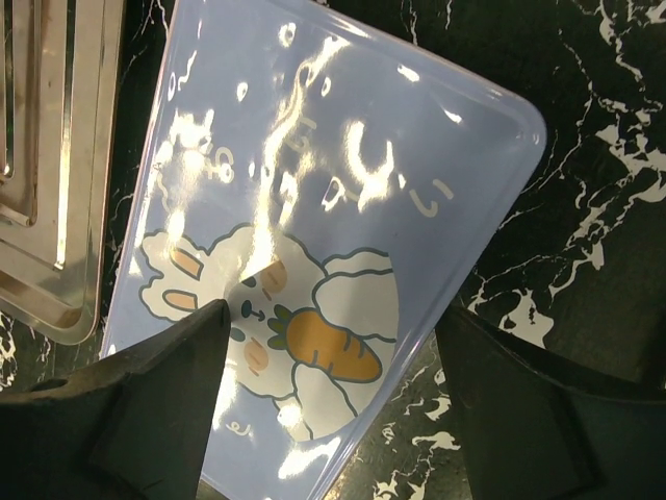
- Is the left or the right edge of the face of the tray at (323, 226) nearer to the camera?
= right
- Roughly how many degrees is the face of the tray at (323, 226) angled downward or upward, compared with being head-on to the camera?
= 13 degrees down
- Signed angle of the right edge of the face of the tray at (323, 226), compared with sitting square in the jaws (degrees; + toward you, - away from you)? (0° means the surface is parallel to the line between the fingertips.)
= 18
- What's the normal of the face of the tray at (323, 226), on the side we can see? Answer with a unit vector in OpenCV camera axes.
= (-0.32, 0.27, -0.91)
